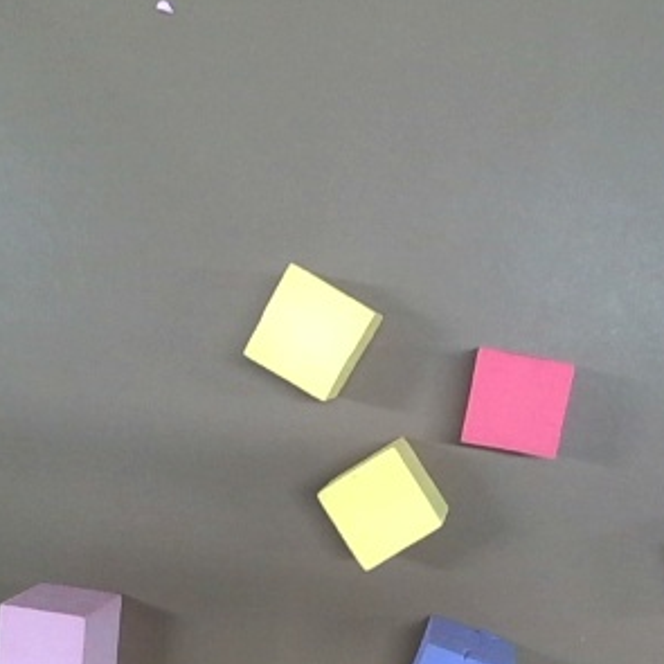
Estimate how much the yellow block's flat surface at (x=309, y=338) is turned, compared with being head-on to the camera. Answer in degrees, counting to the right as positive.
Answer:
-12
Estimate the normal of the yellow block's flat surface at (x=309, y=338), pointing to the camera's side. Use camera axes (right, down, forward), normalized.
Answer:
(-0.19, -0.03, -0.98)
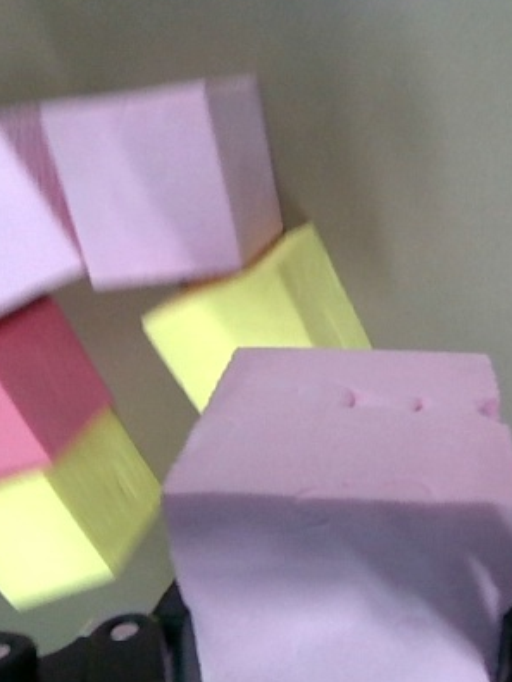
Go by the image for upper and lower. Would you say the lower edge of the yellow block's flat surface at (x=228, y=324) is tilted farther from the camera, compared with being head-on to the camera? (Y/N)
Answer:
Y
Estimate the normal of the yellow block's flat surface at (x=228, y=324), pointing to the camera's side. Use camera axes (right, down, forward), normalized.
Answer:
(-0.29, 0.43, -0.86)
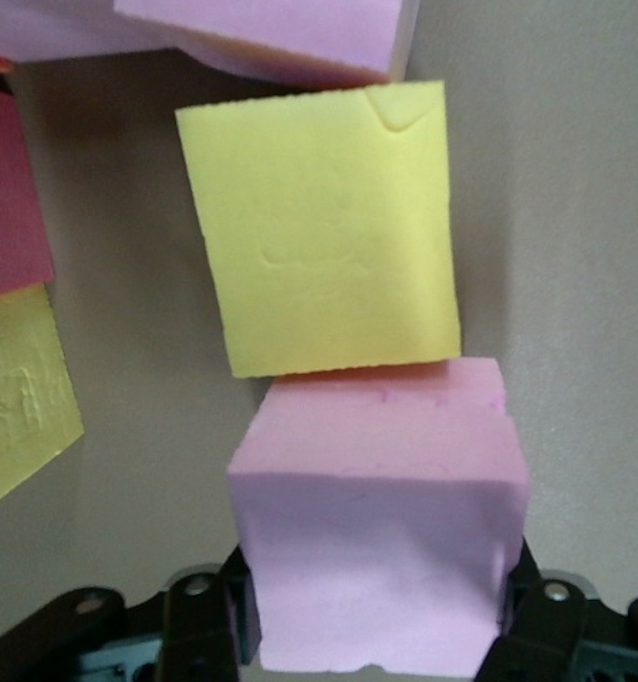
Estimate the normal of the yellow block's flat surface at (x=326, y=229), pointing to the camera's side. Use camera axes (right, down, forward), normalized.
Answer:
(-0.18, 0.32, -0.93)
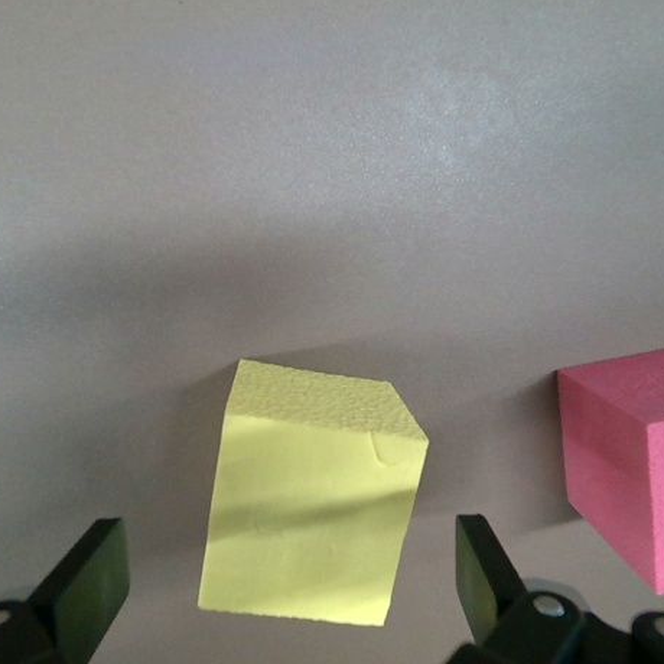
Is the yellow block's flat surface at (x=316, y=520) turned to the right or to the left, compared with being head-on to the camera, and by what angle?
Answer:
right by 3°
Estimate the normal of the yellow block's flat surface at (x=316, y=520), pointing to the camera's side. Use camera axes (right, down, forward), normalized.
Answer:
(0.07, 0.20, -0.98)
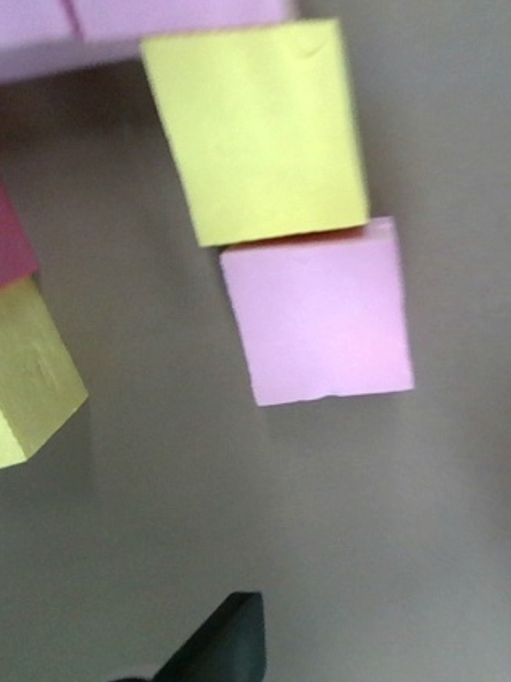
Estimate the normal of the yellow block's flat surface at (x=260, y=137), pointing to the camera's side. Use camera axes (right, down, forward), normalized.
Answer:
(-0.15, 0.31, -0.94)
